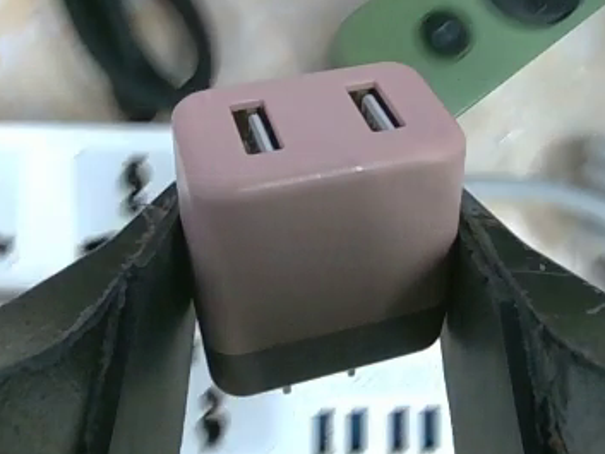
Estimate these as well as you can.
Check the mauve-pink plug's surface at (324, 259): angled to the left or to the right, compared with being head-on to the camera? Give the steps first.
Normal (right, down, forward): x=0.24, y=0.65, z=-0.72
Result: Right
